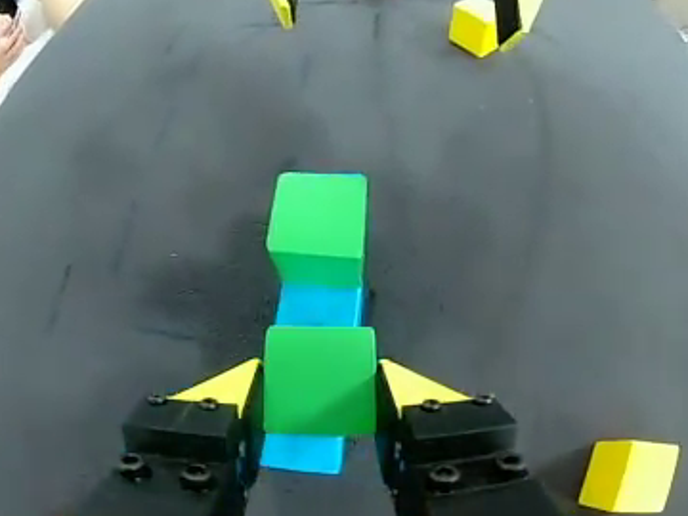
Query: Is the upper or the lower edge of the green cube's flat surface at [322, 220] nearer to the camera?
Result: lower
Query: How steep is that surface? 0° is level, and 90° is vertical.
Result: 2°
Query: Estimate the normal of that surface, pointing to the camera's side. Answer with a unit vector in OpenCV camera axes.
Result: x=-0.03, y=-0.43, z=-0.90
